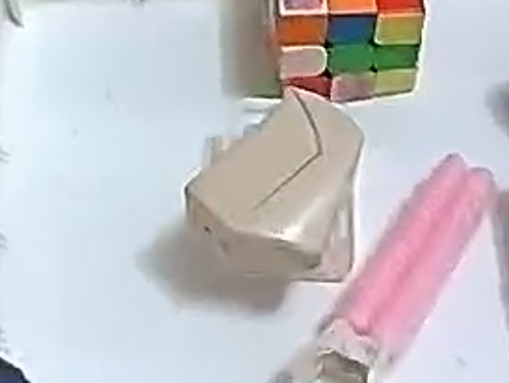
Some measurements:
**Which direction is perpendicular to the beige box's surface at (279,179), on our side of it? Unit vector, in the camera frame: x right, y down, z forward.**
(0.03, -0.45, -0.89)

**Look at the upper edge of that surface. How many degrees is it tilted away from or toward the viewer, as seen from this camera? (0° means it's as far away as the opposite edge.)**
Away from the viewer by 27°.

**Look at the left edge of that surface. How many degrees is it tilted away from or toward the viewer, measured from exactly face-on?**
Toward the viewer by 3°.

